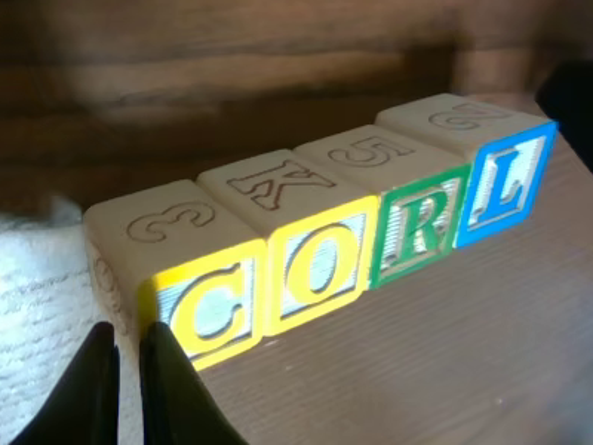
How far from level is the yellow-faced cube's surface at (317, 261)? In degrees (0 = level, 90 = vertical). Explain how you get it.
Normal (right, down, forward): x=0.64, y=0.42, z=-0.65
Up: x=0.64, y=0.44, z=-0.63
Result: 2 degrees
